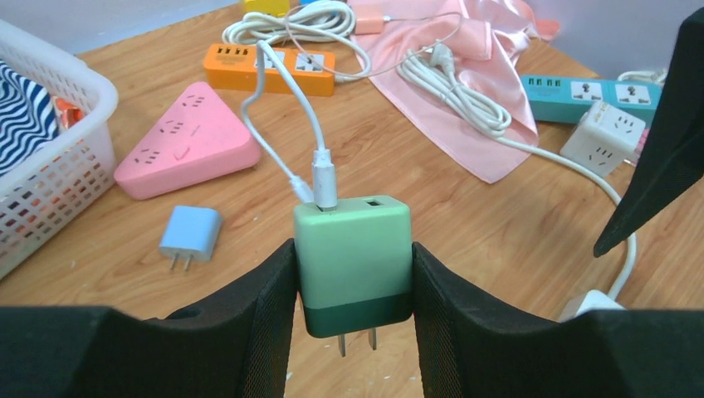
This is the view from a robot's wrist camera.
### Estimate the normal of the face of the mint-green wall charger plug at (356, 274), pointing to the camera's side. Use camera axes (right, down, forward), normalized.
(0.16, 0.16, -0.97)

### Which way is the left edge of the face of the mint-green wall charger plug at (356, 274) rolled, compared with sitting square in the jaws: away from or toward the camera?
toward

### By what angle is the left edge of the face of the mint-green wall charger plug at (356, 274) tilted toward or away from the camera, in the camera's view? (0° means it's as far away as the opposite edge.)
11 degrees toward

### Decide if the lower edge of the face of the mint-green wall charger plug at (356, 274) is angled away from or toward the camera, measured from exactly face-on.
away

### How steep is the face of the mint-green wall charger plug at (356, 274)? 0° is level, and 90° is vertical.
42 degrees

